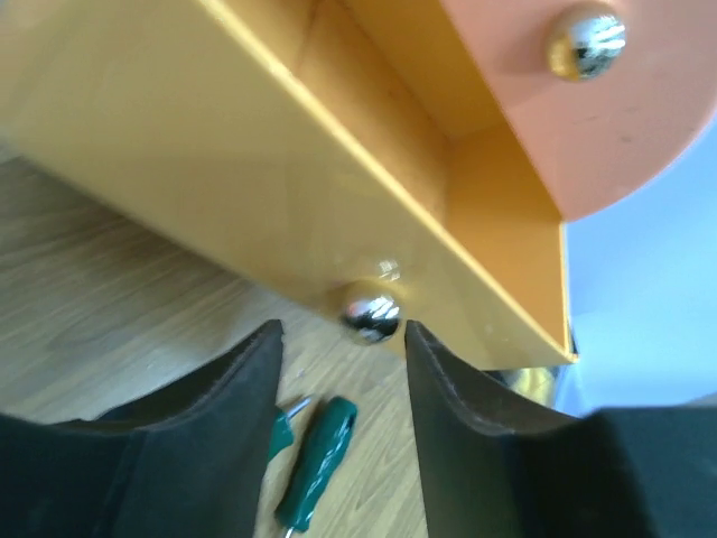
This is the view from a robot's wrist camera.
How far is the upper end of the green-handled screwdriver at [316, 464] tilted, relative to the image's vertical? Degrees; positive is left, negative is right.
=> -25
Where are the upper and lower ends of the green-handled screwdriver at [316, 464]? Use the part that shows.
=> [347, 399] and [282, 536]
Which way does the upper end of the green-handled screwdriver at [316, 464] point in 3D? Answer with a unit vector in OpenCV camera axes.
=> (0.42, -0.78, 0.47)
